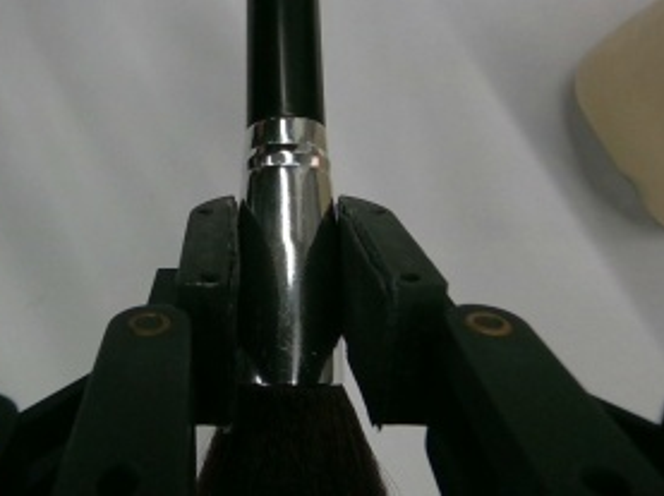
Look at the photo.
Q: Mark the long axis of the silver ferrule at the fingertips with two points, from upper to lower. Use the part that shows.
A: (285, 118) and (289, 385)
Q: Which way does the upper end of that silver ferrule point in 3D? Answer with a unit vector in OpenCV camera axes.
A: (-0.02, -0.99, 0.11)
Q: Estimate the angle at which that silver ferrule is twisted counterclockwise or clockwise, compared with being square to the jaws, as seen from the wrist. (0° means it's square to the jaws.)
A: 0°
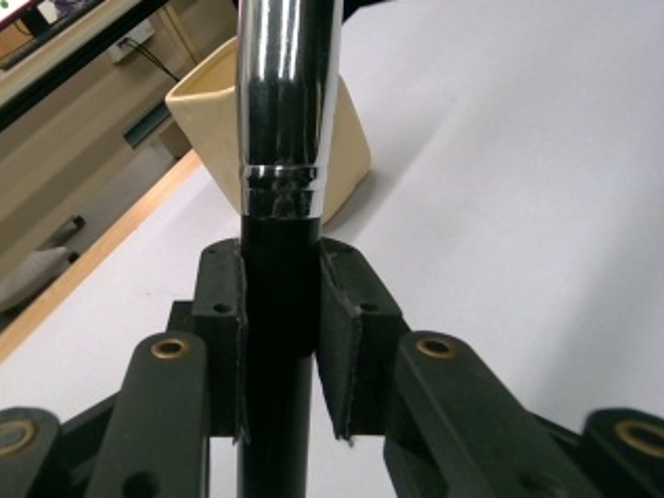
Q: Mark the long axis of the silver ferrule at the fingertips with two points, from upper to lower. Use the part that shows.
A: (290, 0) and (281, 218)
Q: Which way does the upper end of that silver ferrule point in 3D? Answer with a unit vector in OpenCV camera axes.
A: (0.06, -0.98, -0.18)
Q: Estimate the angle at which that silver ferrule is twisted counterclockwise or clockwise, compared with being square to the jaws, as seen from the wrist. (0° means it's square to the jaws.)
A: 1° clockwise
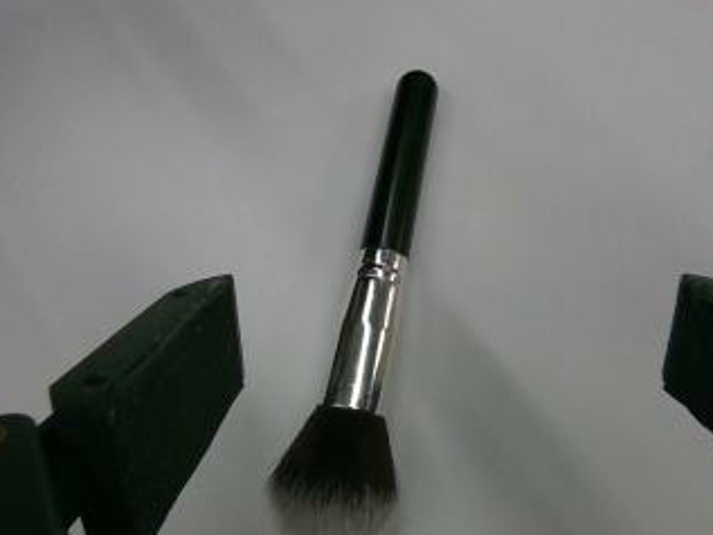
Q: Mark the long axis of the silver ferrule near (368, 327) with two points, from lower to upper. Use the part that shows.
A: (351, 408) and (384, 249)
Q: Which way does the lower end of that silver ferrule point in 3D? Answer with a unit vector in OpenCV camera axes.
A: (-0.21, 0.90, -0.38)
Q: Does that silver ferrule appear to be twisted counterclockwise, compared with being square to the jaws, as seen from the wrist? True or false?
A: false
